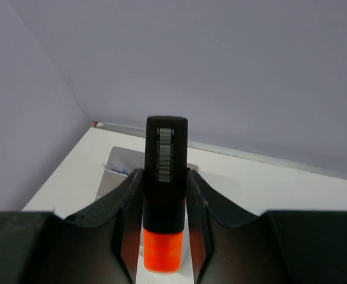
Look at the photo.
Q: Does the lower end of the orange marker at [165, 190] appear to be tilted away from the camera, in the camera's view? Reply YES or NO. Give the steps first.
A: Ends: lower [162, 272]; upper [167, 116]
Axis, upper to lower (right, down, forward): x=-0.04, y=1.00, z=0.07
Result: YES
